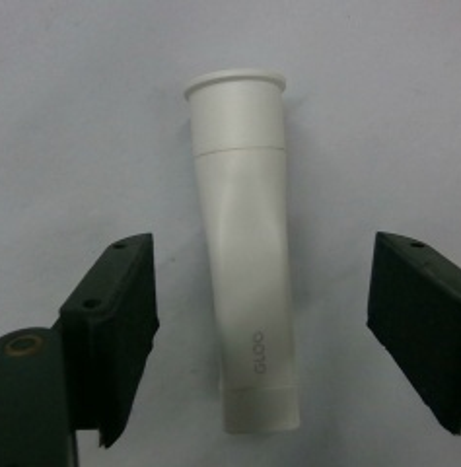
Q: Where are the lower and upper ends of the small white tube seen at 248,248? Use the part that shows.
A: 265,432 and 231,69
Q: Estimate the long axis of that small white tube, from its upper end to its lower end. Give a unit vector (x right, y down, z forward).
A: (0.09, 1.00, 0.03)
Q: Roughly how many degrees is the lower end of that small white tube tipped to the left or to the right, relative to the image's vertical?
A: Right by 5 degrees
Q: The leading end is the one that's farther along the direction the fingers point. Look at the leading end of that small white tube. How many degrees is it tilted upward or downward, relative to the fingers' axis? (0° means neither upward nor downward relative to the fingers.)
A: Up by 74 degrees
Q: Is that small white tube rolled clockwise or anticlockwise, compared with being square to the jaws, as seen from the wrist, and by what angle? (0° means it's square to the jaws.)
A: Anticlockwise by 6 degrees
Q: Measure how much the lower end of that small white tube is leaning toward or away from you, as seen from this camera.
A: Away by 5 degrees
